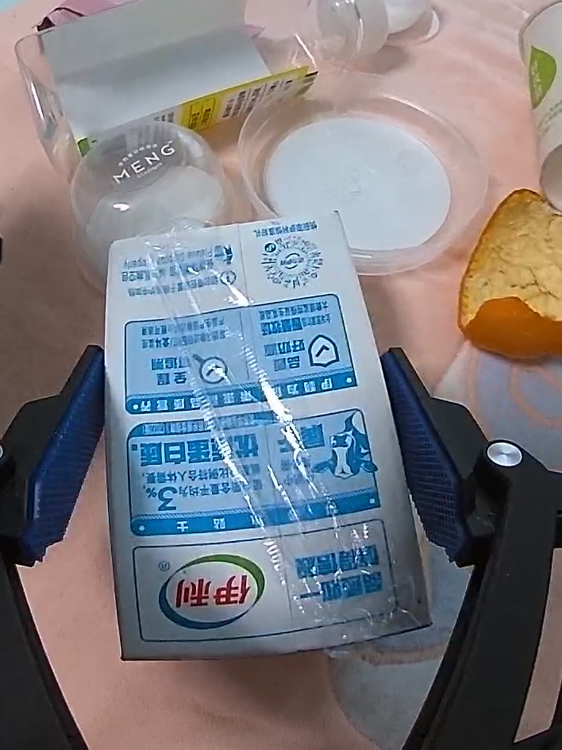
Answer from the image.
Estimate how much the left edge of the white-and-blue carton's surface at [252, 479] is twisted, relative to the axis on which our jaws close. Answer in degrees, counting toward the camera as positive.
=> -3
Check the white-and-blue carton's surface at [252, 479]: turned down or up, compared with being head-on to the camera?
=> up
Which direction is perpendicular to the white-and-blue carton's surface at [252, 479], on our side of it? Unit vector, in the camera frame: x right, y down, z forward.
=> (0.01, -0.36, -0.93)
